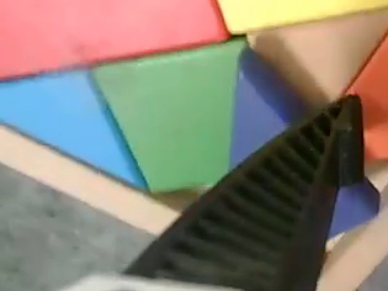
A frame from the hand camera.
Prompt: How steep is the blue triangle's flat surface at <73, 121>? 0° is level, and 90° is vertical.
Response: 2°.

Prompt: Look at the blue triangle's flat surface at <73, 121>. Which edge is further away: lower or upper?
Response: Lower.

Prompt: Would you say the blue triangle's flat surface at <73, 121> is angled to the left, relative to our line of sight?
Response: Yes.

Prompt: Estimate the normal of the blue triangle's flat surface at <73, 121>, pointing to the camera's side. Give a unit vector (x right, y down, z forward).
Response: x=-0.29, y=0.59, z=-0.76

